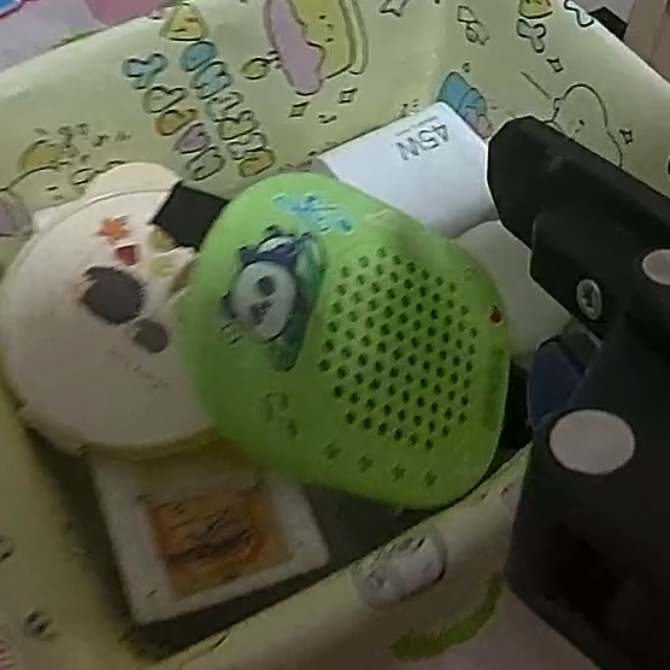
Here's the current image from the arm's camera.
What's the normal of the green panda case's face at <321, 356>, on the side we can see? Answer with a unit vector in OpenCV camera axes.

[0.56, -0.20, -0.81]

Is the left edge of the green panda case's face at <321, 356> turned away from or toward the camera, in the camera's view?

Toward.

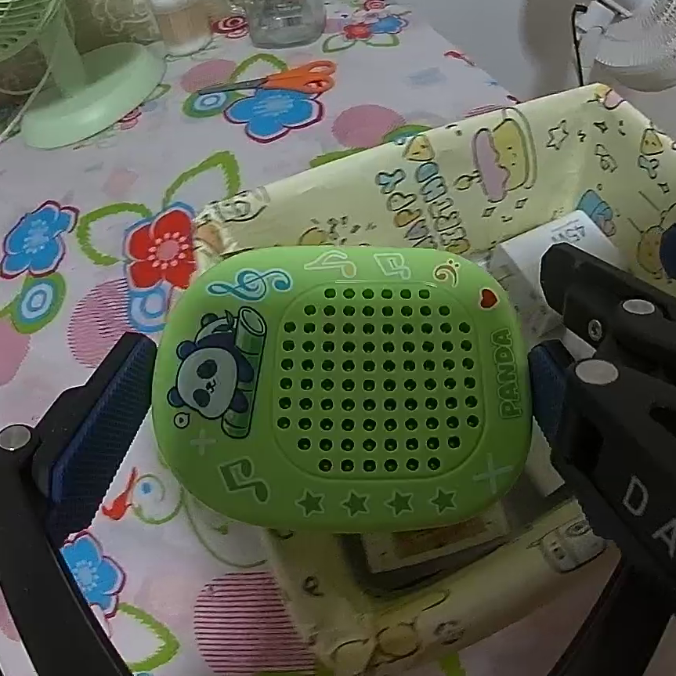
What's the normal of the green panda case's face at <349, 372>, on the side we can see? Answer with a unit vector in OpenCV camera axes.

[0.00, -0.36, -0.93]

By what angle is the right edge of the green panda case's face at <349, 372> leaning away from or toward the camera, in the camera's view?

Away by 1°.

